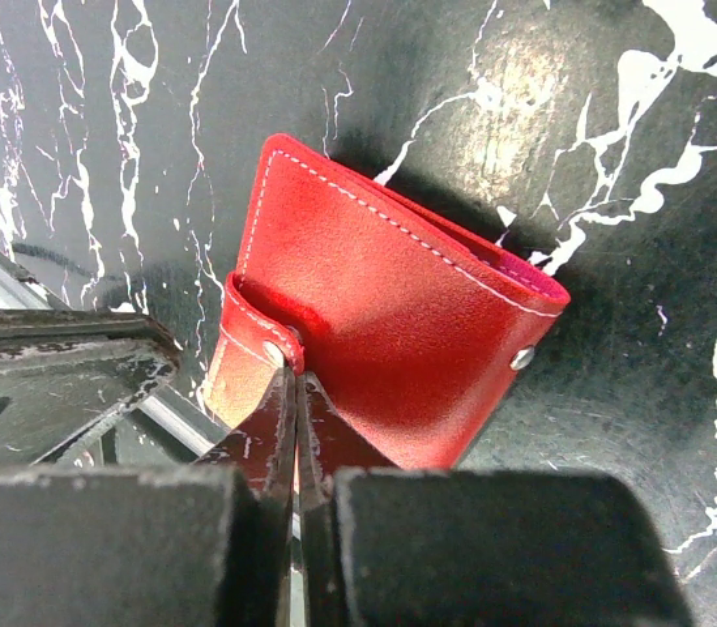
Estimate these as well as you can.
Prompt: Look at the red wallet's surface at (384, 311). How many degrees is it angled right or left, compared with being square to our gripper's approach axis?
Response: left by 41°

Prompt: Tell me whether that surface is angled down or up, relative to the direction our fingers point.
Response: up

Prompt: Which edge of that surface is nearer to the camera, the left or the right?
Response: the right edge

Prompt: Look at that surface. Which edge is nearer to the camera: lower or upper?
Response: the upper edge

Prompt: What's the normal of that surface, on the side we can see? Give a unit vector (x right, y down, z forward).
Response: x=-0.53, y=0.32, z=-0.79

